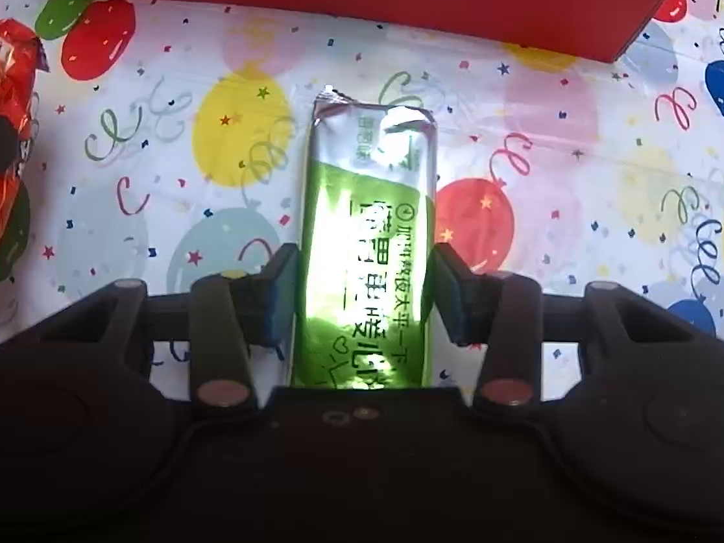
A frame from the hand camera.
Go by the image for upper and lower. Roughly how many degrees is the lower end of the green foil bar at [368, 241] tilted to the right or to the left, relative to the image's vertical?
2° left
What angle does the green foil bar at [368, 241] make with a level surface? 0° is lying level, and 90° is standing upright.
0°
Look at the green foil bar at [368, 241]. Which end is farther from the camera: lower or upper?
Upper
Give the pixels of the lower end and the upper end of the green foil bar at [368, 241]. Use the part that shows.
[363, 390] and [372, 91]
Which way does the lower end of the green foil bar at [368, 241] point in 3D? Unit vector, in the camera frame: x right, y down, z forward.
[-0.03, 0.99, -0.15]
